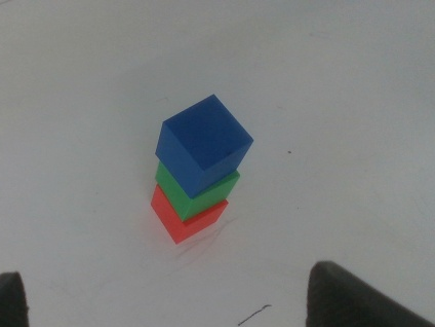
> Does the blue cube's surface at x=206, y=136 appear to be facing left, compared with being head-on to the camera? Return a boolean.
false
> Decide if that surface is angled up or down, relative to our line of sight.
up
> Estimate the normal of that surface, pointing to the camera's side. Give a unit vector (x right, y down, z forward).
(0.19, -0.42, -0.89)
